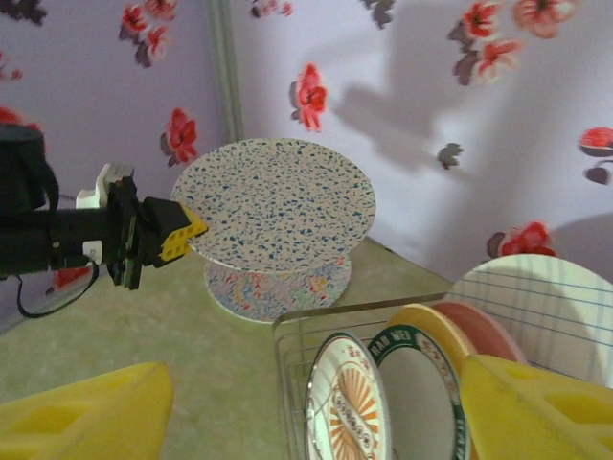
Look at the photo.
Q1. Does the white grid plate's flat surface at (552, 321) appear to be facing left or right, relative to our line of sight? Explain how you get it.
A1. Normal (right, down, forward): (-0.89, -0.22, -0.40)
Result: left

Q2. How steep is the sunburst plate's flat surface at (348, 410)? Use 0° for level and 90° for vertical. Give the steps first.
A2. Normal (right, down, forward): (-0.93, -0.17, -0.33)
Up: (0.00, -0.77, -0.64)
Result: 70°

